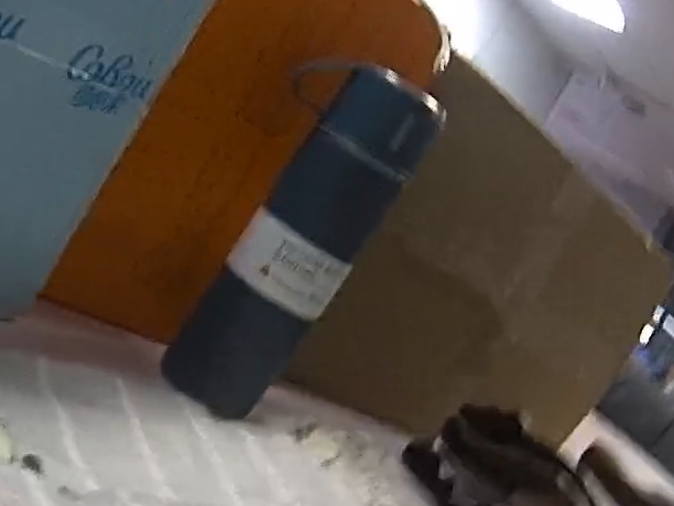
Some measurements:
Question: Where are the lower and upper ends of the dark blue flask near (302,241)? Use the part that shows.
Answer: (193,401) and (409,81)

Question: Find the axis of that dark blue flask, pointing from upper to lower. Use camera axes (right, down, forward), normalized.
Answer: [-0.57, 0.82, 0.10]

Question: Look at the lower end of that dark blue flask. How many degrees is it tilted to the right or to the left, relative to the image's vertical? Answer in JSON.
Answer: {"direction": "left", "degrees": 34}

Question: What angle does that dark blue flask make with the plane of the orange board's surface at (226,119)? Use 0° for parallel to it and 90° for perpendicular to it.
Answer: 2 degrees

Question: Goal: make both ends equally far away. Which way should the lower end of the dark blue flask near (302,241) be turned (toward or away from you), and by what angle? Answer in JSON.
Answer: {"turn": "toward", "degrees": 7}

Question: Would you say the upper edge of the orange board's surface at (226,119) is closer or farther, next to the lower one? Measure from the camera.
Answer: closer

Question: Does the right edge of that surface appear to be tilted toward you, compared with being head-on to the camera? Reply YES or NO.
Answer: NO

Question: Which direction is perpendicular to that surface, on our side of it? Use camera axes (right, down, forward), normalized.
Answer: [0.44, 0.44, -0.78]

